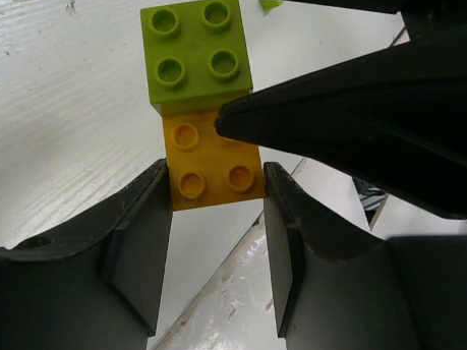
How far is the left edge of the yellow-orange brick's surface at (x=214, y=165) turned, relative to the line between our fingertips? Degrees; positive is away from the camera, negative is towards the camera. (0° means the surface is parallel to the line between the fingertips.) 1
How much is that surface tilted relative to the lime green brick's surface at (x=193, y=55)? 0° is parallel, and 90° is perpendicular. 3 deg
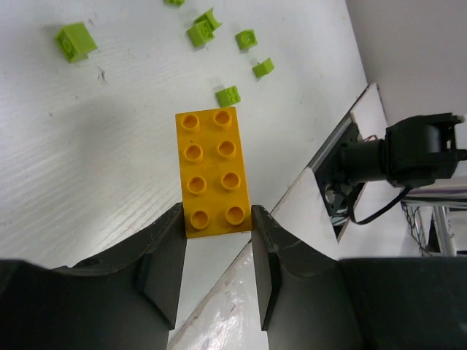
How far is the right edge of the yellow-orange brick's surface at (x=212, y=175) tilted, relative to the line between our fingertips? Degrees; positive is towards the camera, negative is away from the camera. 0
